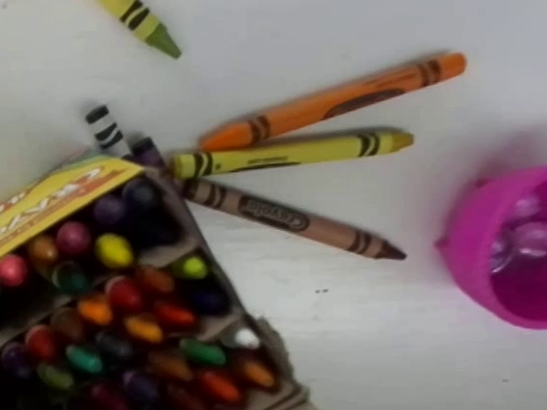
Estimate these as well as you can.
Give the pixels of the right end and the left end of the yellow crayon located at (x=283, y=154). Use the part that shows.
(x=413, y=138) and (x=170, y=169)
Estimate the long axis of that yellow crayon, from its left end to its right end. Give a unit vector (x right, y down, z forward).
x=0.91, y=-0.08, z=0.40
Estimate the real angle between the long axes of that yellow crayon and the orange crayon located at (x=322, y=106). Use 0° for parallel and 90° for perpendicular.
11°
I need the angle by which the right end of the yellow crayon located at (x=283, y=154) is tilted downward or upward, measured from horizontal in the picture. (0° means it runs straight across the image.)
7° up
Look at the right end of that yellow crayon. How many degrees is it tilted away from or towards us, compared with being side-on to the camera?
25° away
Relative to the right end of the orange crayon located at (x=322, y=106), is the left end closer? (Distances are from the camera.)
yes
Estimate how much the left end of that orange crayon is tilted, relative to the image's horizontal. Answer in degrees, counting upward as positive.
-18
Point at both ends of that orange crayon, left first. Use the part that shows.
(x=201, y=146) and (x=466, y=59)
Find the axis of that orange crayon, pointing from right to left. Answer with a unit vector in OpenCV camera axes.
x=-0.90, y=0.27, z=-0.35
